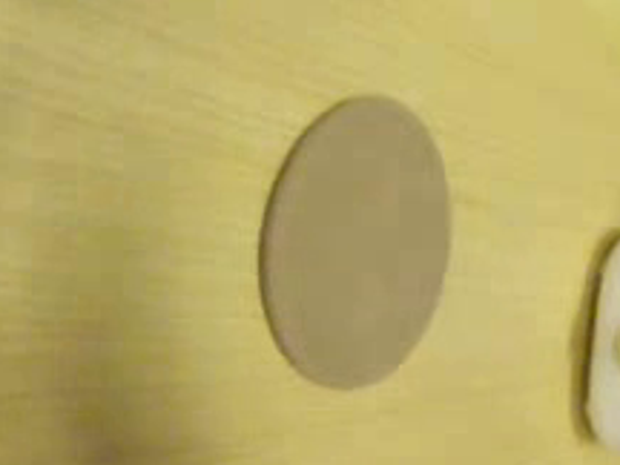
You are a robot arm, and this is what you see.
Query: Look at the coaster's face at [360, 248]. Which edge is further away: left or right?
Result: the right edge
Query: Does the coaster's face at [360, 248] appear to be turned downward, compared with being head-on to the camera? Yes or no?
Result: yes
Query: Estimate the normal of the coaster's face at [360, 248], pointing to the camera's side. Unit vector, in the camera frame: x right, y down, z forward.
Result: [0.79, 0.13, -0.59]
